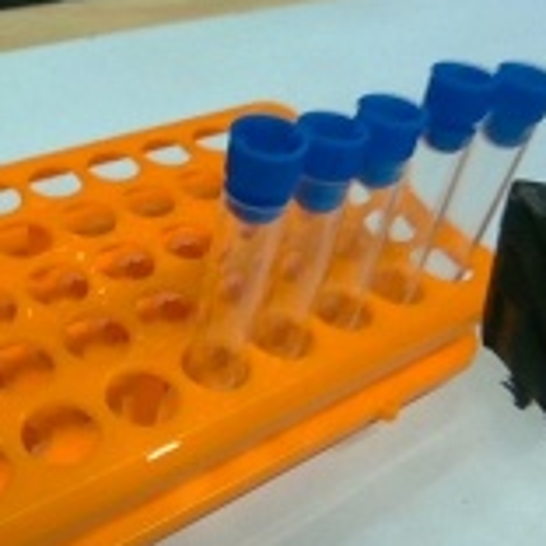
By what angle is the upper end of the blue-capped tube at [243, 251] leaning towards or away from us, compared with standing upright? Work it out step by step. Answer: Ends: upper [276, 117]; lower [209, 387]
Axis, lower to upper (right, down, forward): [0.20, -0.67, -0.71]
Up: [0.20, -0.74, -0.64]
Result: Towards us by 6 deg
